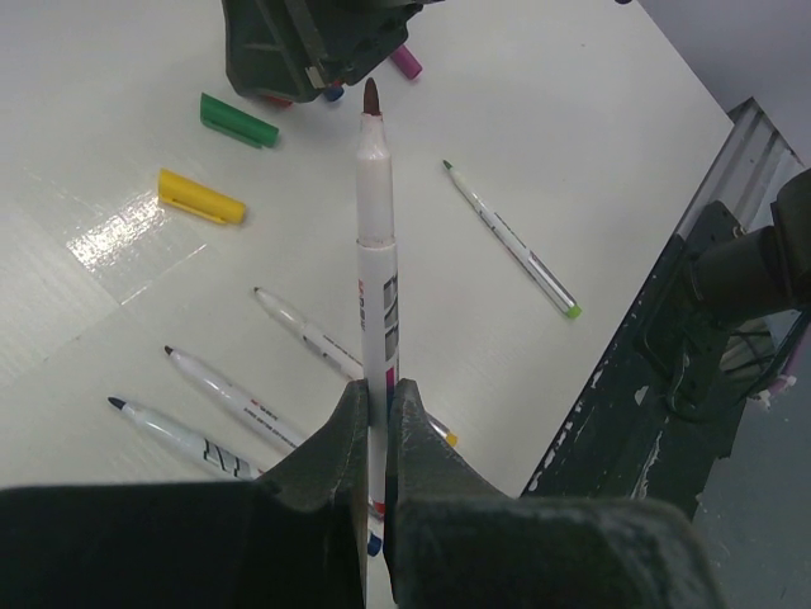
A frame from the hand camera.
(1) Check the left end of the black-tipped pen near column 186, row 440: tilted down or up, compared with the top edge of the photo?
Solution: up
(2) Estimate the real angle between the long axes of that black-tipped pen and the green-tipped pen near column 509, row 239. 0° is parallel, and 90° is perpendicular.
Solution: 14 degrees
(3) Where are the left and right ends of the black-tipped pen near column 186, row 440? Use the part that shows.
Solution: column 109, row 397 and column 257, row 481
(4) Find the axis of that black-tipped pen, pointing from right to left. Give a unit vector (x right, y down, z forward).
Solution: (-0.82, -0.55, -0.17)
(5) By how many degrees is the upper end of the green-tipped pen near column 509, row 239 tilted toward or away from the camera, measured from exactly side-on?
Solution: 7 degrees toward
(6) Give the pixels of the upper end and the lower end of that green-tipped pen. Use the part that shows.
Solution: column 442, row 163 and column 577, row 317
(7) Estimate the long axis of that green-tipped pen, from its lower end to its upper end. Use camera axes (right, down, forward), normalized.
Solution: (-0.68, -0.73, -0.08)
